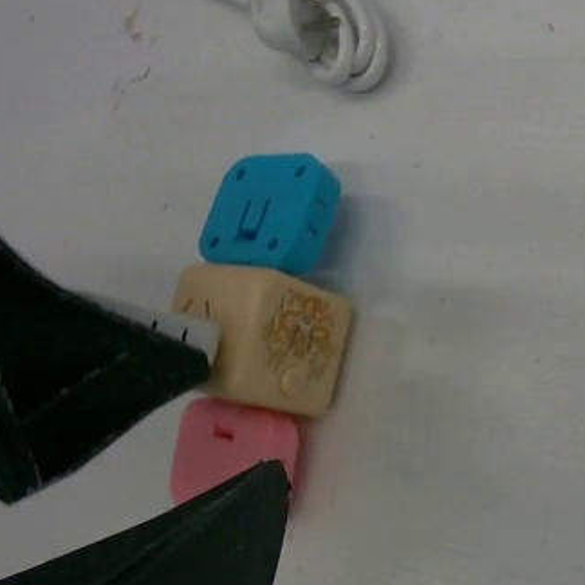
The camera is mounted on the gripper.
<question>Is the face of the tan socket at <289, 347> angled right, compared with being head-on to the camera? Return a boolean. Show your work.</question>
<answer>Normal (right, down, forward): x=0.68, y=0.05, z=-0.73
Result: True</answer>
